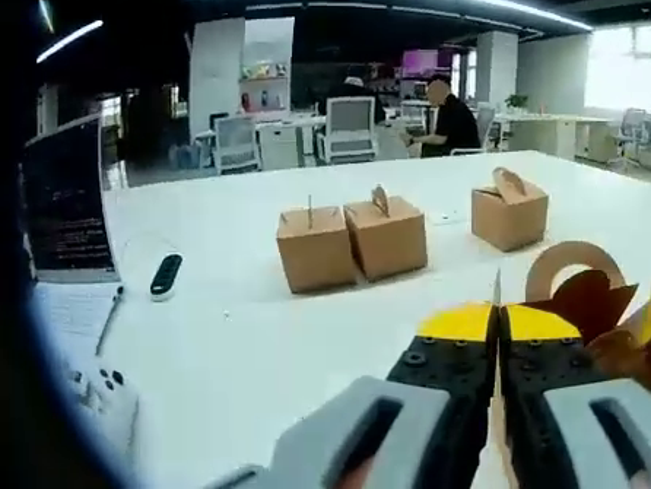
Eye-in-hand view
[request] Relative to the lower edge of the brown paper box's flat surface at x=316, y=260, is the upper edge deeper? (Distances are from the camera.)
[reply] No
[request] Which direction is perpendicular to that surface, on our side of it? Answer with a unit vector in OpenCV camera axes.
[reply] x=0.08, y=0.43, z=-0.90
